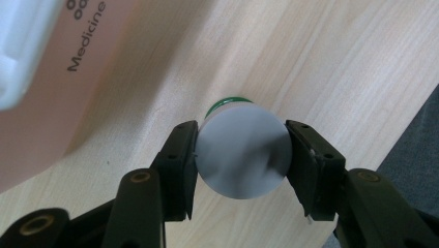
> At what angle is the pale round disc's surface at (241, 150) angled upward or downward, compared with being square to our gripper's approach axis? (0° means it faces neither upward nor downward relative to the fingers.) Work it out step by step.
Normal (right, down, forward): (0.06, 0.10, -0.99)
Fingers: (0.00, -0.30, 0.95)
Result: up by 12 degrees
